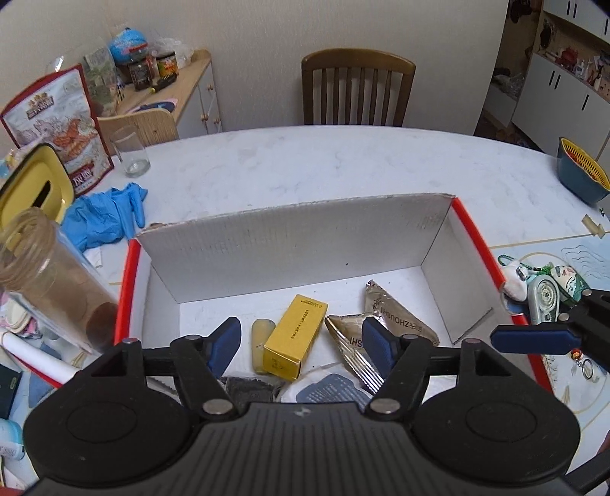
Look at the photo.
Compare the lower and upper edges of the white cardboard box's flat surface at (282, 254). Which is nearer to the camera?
the upper edge
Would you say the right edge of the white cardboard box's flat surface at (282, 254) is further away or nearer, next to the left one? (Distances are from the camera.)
further away
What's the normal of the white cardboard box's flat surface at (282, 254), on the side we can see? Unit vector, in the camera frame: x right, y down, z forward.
(0.18, 0.74, -0.65)
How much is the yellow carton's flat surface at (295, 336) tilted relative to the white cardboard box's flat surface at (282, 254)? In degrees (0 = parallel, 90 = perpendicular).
81°
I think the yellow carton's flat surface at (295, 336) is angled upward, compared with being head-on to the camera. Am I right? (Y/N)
Y
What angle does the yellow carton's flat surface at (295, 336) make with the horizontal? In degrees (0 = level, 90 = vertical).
19°
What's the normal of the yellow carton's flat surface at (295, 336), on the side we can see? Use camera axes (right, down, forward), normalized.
(0.22, -0.78, -0.58)
